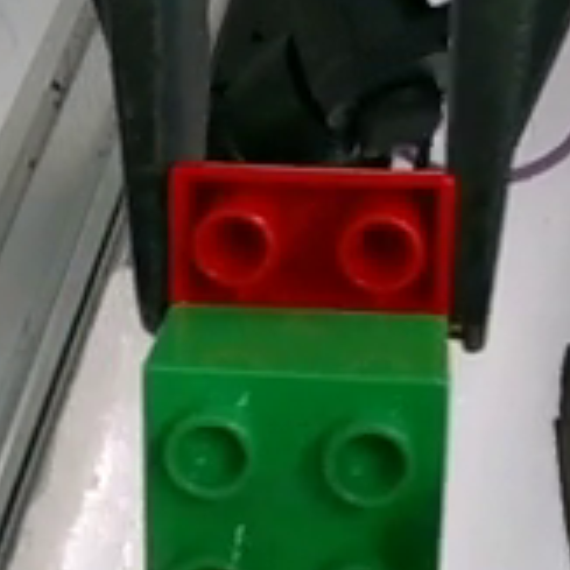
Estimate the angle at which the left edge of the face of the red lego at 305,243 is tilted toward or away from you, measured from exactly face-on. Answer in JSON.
{"direction": "away", "degrees": 4}
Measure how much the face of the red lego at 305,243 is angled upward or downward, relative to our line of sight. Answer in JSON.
{"direction": "down", "degrees": 4}
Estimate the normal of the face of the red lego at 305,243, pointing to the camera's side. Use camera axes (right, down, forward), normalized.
[-0.09, 0.11, -0.99]
